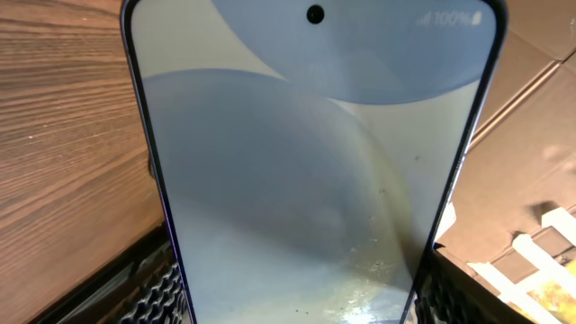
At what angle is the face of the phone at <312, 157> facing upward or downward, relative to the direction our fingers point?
down by 1°
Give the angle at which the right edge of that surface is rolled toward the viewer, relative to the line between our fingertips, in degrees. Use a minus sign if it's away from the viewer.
1
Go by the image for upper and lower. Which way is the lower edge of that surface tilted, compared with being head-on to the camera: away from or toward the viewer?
away
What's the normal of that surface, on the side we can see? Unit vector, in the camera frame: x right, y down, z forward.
(-0.03, 0.46, -0.89)
